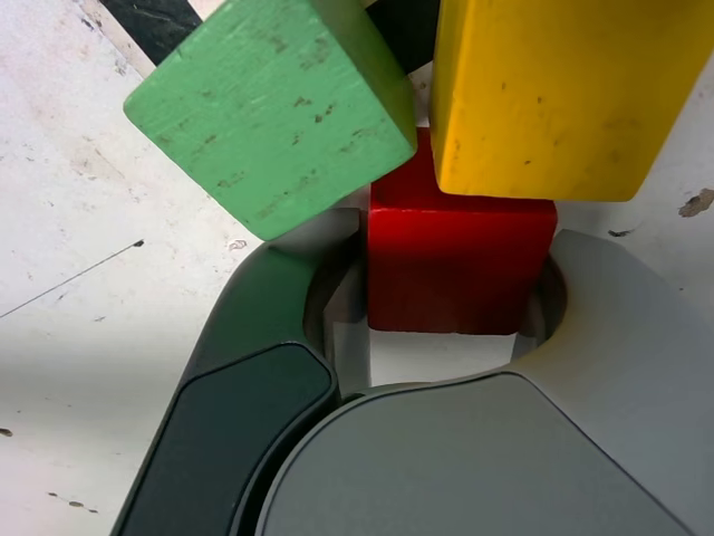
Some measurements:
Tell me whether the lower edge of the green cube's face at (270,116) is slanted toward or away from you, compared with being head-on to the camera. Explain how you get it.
Normal (right, down, forward): [-0.04, 0.68, -0.73]
Result: Away
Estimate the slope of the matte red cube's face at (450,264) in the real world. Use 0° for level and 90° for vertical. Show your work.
Normal (right, down, forward): [-0.08, 0.59, -0.80]
Up: [-0.04, 0.68, -0.73]
Result: 7°
